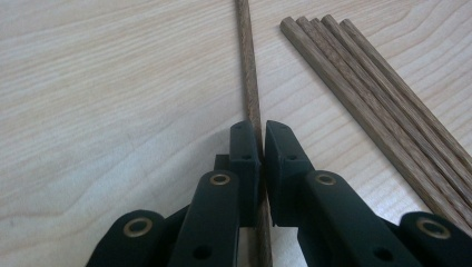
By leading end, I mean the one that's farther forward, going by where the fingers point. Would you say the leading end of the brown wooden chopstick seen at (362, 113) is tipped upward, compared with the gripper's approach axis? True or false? True
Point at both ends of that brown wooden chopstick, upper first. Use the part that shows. (283, 20) and (465, 233)
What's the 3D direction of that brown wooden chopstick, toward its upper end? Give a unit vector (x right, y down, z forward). x=-0.54, y=-0.81, z=0.25
